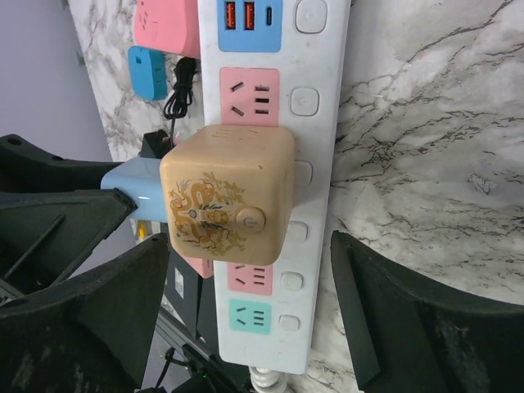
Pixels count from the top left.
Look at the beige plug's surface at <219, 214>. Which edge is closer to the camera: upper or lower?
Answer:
upper
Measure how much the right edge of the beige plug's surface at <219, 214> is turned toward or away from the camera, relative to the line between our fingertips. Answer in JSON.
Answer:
{"direction": "toward", "degrees": 10}
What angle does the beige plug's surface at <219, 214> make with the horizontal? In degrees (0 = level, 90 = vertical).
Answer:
38°
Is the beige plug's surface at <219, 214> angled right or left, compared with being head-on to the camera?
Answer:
left
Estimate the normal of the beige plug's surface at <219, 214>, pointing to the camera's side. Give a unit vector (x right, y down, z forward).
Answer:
(-0.19, 0.41, -0.89)
